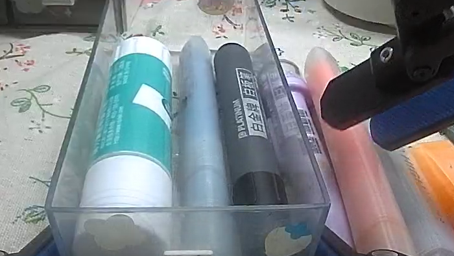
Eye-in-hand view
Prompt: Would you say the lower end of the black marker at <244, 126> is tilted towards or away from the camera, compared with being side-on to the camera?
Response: towards the camera

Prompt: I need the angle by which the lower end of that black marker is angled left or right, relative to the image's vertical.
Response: 12° right

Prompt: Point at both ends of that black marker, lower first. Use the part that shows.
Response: <261, 209> and <227, 43>

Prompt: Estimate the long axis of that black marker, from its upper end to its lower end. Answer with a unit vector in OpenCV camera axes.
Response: x=0.09, y=0.57, z=-0.82

